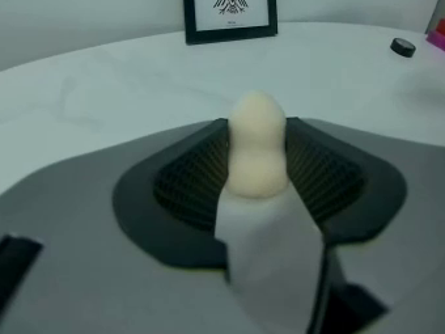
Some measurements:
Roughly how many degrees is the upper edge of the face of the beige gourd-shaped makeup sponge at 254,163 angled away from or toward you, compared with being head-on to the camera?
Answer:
29 degrees toward.
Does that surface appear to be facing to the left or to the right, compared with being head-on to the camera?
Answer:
Left.
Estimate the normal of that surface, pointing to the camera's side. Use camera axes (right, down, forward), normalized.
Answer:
x=-0.28, y=0.49, z=-0.82
